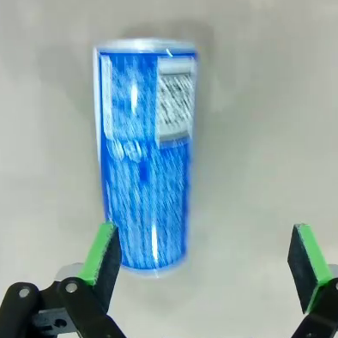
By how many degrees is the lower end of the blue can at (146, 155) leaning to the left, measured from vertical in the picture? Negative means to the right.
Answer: -3
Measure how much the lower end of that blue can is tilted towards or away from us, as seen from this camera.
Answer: away from us by 26°
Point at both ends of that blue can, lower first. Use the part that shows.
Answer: (156, 271) and (142, 38)
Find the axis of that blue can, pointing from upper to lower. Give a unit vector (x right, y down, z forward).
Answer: [0.03, 0.90, 0.43]
